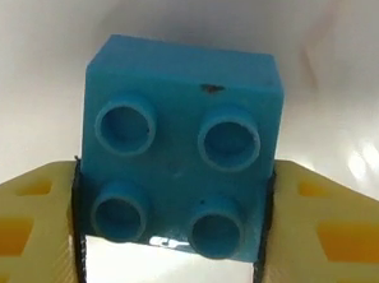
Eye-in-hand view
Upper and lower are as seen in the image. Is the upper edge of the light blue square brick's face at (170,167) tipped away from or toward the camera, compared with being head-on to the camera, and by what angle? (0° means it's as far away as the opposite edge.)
toward the camera by 25°
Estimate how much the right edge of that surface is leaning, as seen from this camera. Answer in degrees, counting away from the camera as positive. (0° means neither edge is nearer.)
-6
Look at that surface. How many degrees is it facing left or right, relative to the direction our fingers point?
left by 5°
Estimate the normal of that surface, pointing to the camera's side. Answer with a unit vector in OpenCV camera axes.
x=-0.05, y=0.37, z=-0.93
